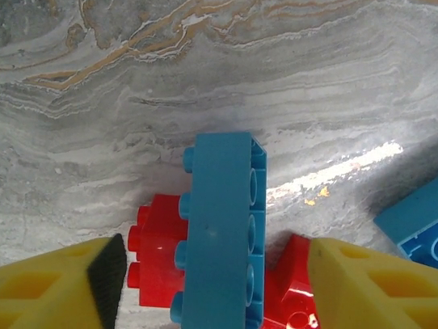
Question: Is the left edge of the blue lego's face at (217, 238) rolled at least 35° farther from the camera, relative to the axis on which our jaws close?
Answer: no

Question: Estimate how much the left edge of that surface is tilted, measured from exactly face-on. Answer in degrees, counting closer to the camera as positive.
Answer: -15

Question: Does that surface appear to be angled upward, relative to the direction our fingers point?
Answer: yes

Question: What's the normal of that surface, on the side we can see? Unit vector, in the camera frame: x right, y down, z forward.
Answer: x=-0.26, y=-0.15, z=-0.95

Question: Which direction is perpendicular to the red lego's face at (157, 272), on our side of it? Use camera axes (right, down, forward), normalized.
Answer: x=-0.05, y=0.32, z=-0.94

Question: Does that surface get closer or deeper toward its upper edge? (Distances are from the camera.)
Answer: closer

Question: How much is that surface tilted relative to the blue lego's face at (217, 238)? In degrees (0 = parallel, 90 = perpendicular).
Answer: 30°

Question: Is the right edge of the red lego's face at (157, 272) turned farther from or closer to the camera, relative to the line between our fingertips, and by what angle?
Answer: 4° closer to the camera

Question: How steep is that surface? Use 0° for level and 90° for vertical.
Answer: 5°

